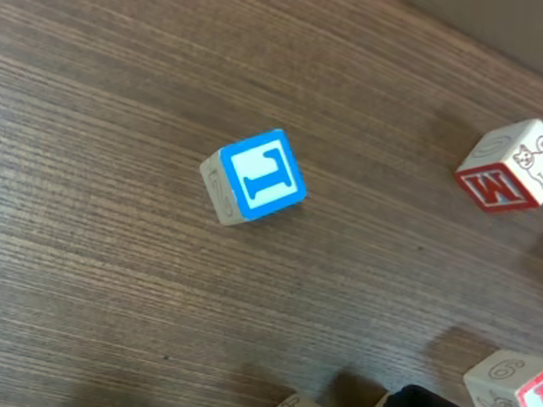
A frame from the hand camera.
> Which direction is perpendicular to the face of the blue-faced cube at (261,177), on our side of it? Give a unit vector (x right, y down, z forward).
x=0.36, y=-0.12, z=-0.92
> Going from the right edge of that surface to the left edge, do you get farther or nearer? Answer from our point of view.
Nearer.
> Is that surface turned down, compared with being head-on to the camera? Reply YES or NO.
NO
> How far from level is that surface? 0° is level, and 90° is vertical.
2 deg.
